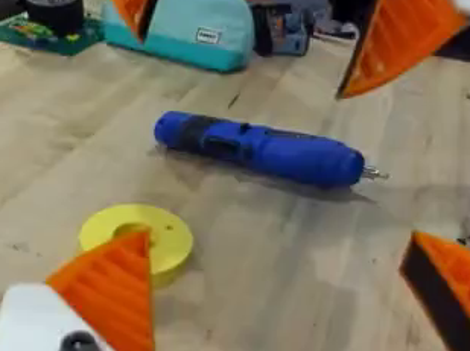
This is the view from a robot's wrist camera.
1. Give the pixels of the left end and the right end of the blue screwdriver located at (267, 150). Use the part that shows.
(155, 123) and (386, 178)
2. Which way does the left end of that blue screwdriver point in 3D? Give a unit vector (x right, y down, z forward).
(-0.95, -0.25, 0.21)
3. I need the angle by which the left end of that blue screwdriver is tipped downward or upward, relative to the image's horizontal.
13° upward.
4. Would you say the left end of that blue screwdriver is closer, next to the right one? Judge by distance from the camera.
No.
